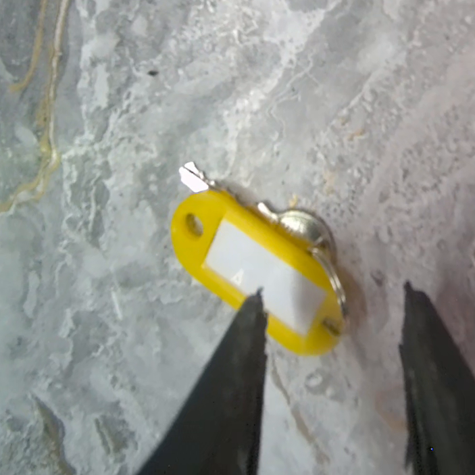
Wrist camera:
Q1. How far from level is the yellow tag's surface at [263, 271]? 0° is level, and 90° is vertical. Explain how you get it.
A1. Normal (right, down, forward): (-0.40, 0.41, -0.82)
Up: (-0.42, 0.41, -0.81)
Result: 1°

